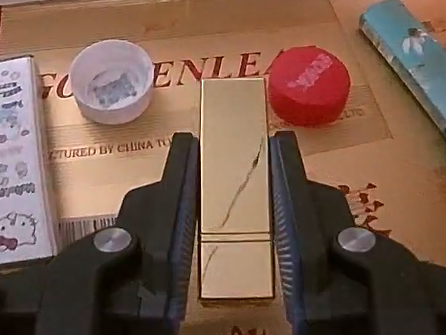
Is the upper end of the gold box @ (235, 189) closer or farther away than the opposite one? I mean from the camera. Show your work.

Ends: upper (230, 78); lower (240, 300)
Axis, lower to upper (right, down, forward): x=-0.03, y=-0.91, z=0.41
Result: Farther away.

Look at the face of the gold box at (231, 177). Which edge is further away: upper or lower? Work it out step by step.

Normal (right, down, forward): x=0.02, y=-0.42, z=-0.91
Result: Upper.

